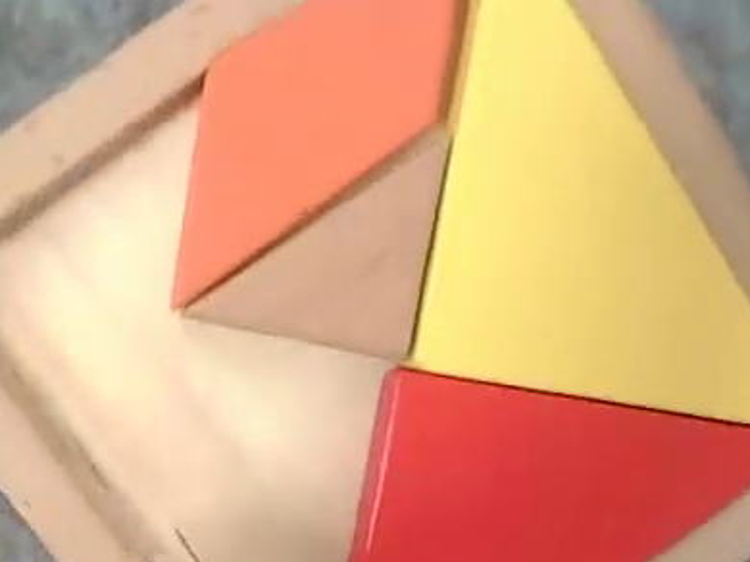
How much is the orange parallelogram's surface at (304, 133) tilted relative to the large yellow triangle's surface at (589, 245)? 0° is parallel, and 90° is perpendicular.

4°

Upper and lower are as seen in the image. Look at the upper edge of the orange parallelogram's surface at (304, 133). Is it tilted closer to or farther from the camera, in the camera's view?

farther from the camera

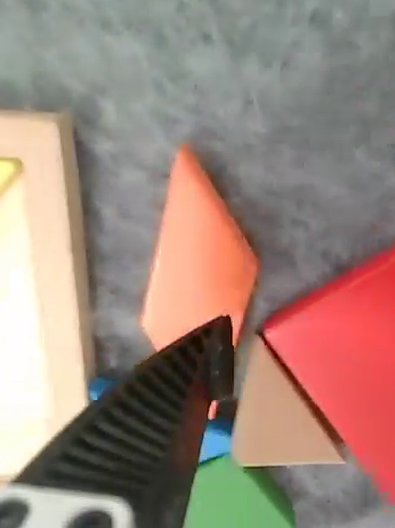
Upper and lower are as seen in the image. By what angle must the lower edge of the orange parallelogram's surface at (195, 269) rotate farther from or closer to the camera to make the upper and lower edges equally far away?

turn it 23° closer to the camera

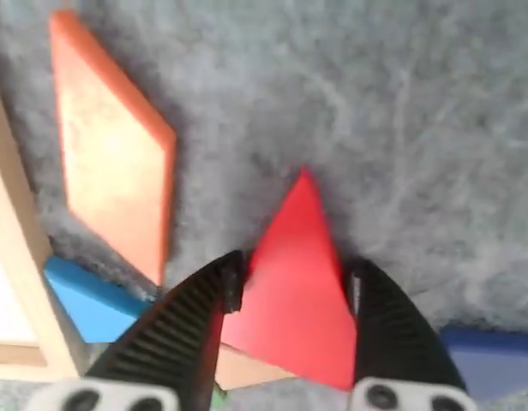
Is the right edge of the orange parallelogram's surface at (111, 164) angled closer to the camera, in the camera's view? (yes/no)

yes

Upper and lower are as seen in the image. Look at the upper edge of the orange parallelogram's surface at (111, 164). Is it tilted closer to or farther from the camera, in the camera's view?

closer to the camera

